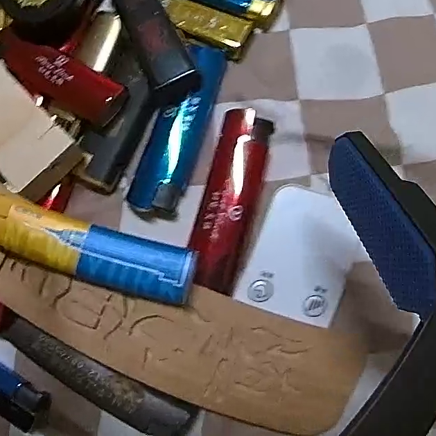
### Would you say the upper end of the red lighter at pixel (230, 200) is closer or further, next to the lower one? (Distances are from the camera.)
further

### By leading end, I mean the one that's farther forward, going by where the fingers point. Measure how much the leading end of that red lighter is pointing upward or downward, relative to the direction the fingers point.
up by 41 deg

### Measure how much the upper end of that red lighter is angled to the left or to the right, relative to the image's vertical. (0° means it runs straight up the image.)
right by 13 deg

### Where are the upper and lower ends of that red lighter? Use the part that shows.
(249, 108) and (207, 290)

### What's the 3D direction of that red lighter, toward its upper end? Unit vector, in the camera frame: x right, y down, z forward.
x=0.22, y=-0.96, z=0.15

